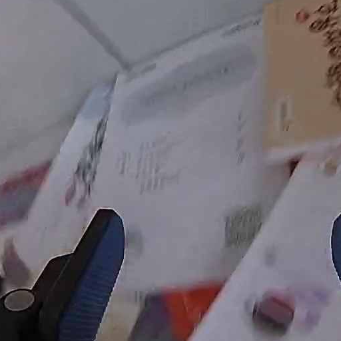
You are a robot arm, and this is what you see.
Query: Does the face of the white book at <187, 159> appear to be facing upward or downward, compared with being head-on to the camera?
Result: up
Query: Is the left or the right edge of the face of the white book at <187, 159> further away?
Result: left
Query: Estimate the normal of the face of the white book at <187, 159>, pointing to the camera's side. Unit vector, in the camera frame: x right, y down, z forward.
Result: (-0.56, -0.47, -0.68)
